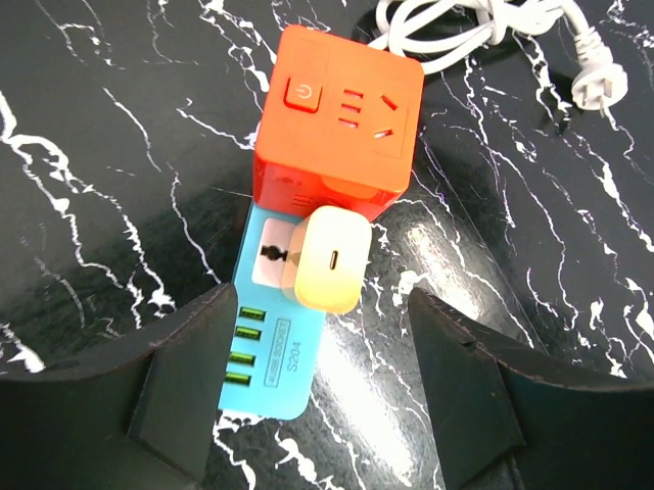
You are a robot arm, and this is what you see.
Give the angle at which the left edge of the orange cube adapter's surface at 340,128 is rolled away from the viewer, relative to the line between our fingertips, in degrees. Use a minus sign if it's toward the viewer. -10
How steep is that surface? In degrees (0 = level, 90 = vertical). 6°
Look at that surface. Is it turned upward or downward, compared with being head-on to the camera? Upward
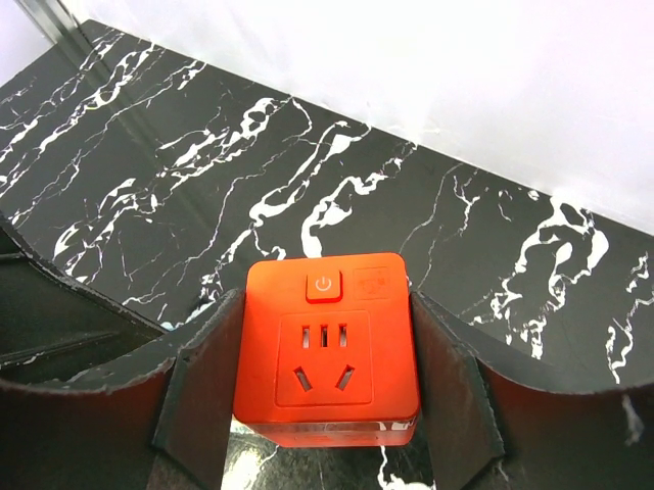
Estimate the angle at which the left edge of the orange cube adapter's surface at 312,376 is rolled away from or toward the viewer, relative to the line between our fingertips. Away from the viewer by 5°
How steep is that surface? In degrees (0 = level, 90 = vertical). 5°
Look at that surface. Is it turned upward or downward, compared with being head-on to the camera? Upward
